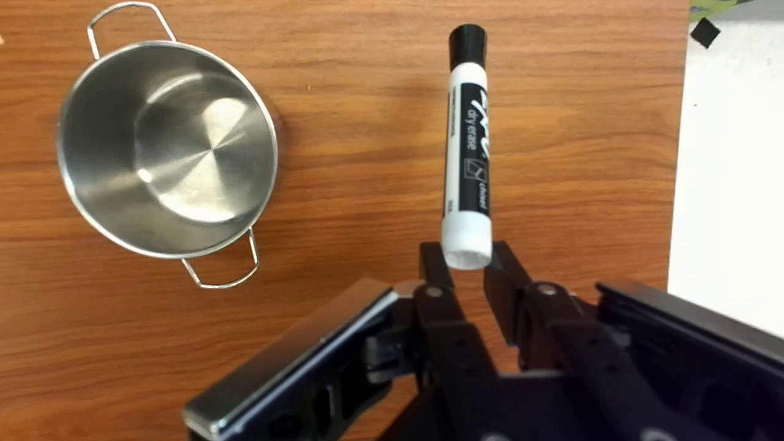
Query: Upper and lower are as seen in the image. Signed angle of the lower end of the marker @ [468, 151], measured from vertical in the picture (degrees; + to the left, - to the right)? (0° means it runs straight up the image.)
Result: 1
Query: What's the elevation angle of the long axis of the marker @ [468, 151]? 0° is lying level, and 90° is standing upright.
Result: 38 deg
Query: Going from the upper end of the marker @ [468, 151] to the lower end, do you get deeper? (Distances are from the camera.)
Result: No
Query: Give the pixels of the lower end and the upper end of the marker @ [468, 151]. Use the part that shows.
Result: [466, 269] and [470, 24]
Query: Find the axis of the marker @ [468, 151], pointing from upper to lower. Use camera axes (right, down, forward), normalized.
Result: (-0.09, 0.89, -0.45)
